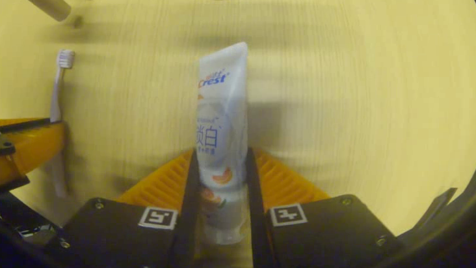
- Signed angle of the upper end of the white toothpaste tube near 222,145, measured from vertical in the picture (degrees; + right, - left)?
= -1
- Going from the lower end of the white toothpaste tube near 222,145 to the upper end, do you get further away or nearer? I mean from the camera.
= nearer
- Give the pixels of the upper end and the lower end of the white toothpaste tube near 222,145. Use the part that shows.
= 219,42 and 224,245
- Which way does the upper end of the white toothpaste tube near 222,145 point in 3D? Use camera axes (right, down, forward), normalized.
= [-0.03, -0.99, -0.12]
